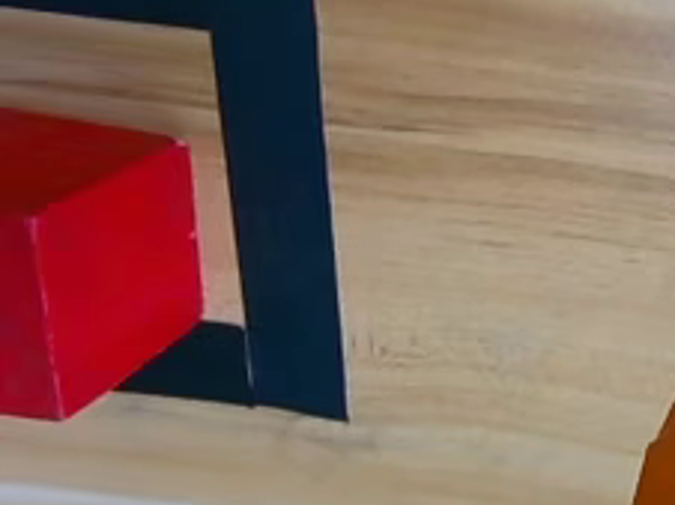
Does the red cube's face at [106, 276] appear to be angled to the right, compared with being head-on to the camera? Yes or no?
Yes

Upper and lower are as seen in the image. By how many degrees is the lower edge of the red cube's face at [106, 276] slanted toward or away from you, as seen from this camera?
Away from me by 5°

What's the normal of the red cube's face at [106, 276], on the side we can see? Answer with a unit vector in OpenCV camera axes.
x=0.89, y=0.04, z=-0.45

